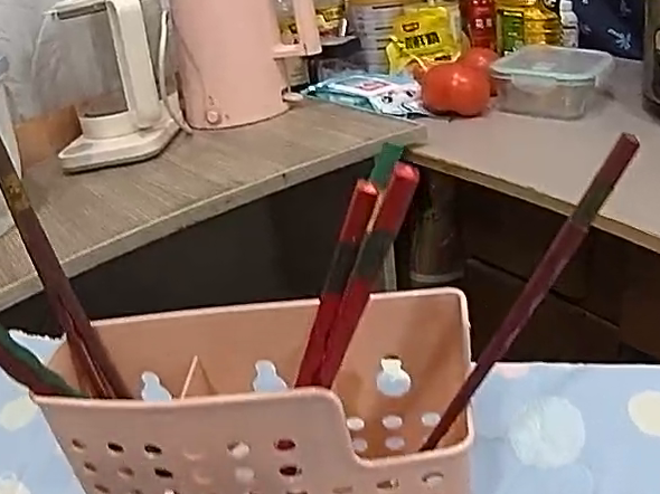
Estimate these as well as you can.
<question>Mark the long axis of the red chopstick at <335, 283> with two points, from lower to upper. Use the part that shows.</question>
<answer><301, 387> and <370, 180></answer>
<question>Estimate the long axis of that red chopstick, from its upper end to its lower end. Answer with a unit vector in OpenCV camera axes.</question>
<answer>(-0.26, 0.83, 0.49)</answer>
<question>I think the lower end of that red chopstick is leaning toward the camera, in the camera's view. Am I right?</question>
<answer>No</answer>
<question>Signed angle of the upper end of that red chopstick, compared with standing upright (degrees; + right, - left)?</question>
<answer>24</answer>
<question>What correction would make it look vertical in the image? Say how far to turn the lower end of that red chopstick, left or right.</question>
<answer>Turn it right by 18 degrees</answer>
